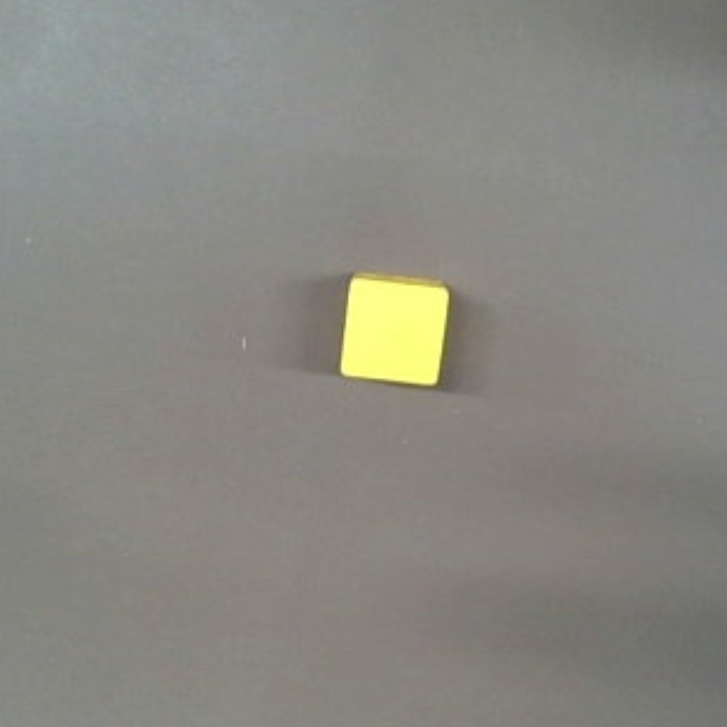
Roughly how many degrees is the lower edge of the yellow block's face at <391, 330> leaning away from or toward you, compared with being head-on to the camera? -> 6 deg away
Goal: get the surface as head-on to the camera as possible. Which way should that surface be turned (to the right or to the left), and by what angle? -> 0 deg
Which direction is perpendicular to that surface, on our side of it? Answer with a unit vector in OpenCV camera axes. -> x=-0.03, y=0.15, z=-0.99
